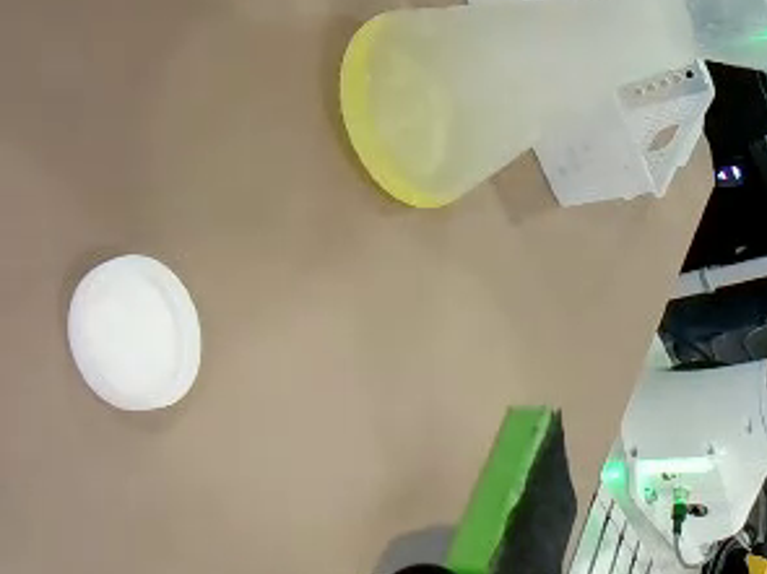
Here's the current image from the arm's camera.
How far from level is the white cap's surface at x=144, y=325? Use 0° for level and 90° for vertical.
2°.

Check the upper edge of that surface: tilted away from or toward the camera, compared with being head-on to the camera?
Away.

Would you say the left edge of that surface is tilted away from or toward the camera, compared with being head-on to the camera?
Toward.

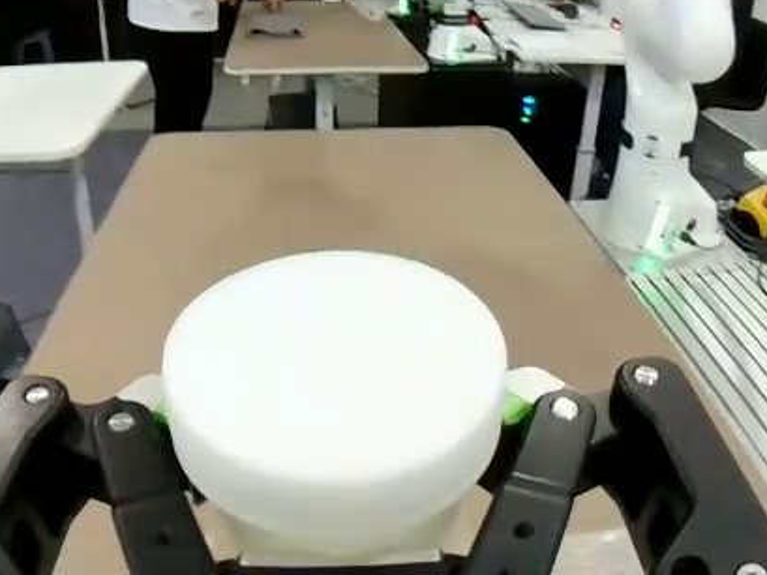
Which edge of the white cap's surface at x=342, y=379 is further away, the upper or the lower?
Upper.

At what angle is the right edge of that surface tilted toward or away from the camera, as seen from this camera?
0°.

